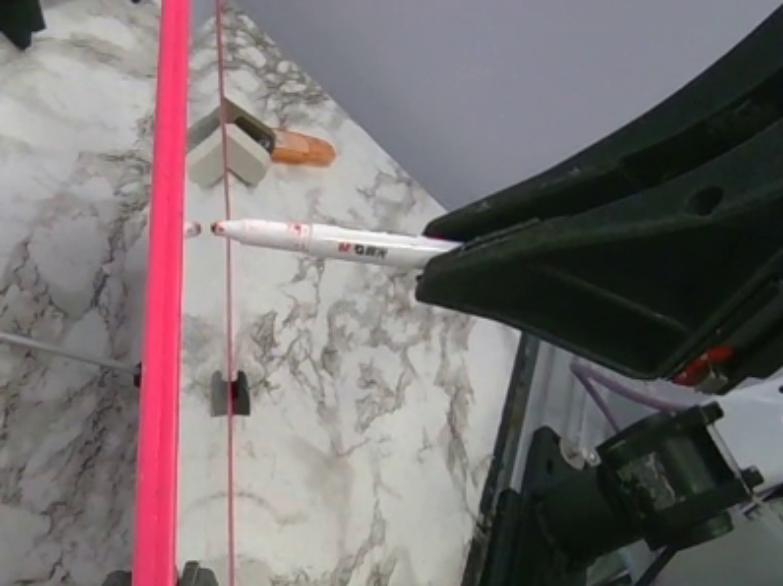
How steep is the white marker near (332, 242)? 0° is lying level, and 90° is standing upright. 28 deg
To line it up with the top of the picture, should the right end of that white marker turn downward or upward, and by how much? turn it 7 deg up
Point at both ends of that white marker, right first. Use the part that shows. (457, 258) and (211, 227)
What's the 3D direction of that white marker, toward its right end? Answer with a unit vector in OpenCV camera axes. [0.97, 0.14, 0.19]
